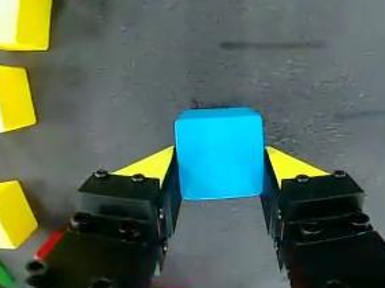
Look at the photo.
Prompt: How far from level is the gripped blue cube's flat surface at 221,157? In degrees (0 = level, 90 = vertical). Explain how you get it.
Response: Normal (right, down, forward): x=-0.03, y=0.25, z=-0.97
Up: x=-0.04, y=0.23, z=-0.97
Result: 2 degrees

